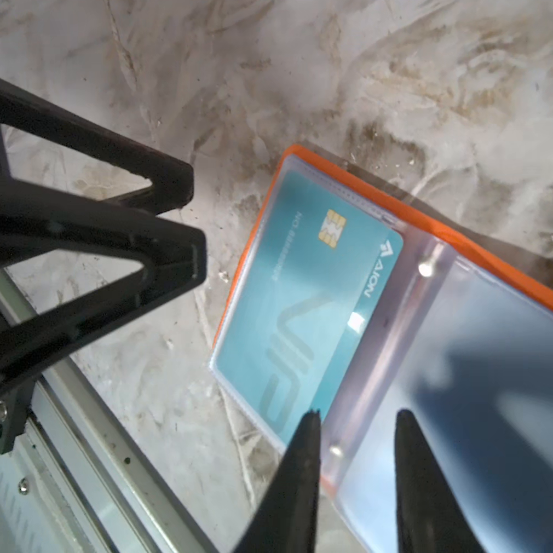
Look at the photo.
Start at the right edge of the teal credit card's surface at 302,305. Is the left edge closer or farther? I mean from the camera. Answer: farther
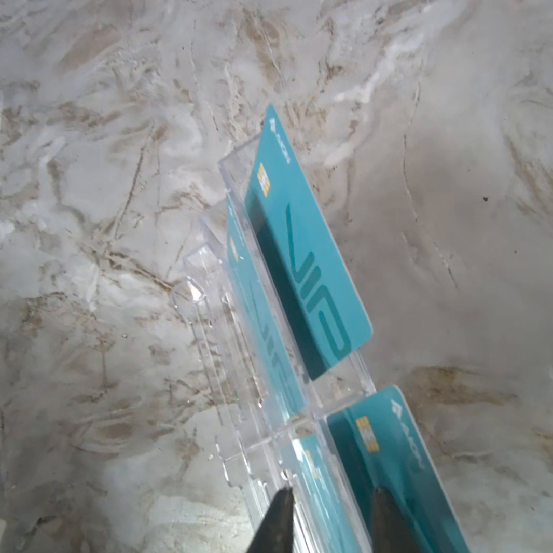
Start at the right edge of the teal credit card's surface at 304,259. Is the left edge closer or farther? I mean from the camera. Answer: farther
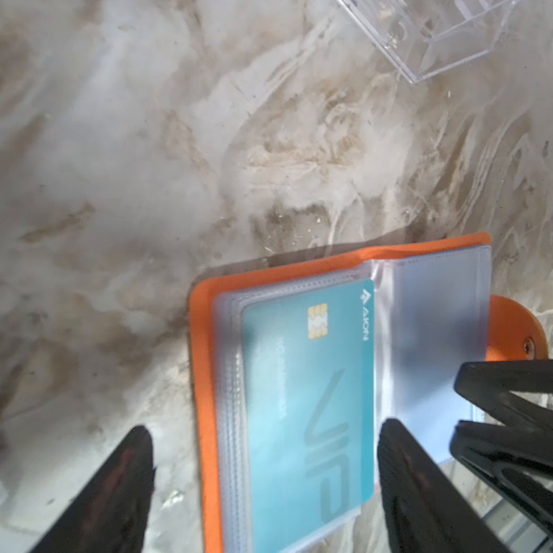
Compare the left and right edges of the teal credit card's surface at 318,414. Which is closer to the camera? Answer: left
